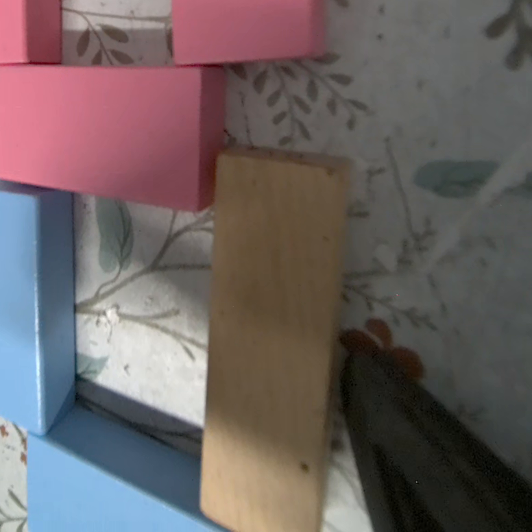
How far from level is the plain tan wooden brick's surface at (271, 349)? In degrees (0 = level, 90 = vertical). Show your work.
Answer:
Normal (right, down, forward): x=-0.26, y=0.33, z=-0.91
Up: x=-0.27, y=0.33, z=-0.91
Result: 1 degree.
